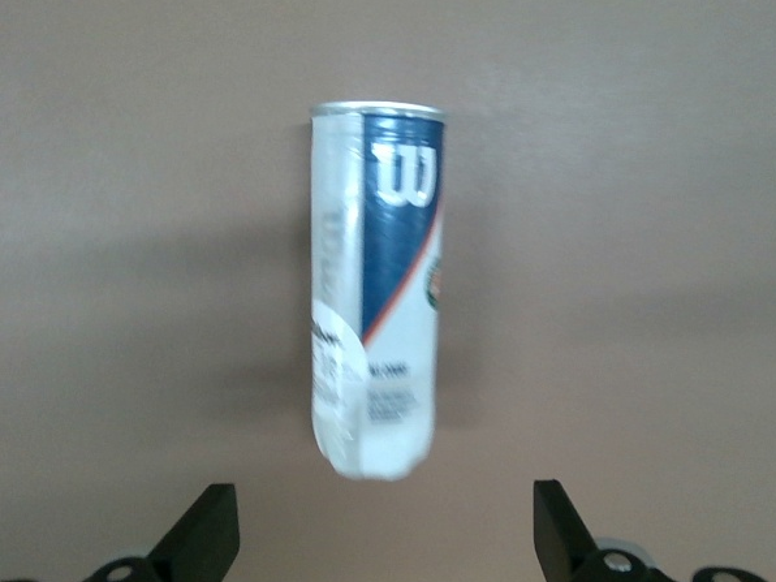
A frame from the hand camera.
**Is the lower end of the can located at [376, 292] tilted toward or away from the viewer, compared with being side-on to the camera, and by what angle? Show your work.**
Ends: lower [378, 480]; upper [375, 101]
Axis, upper to lower (right, down, forward): x=0.00, y=0.97, z=0.24
Result: 16 deg away from the viewer.

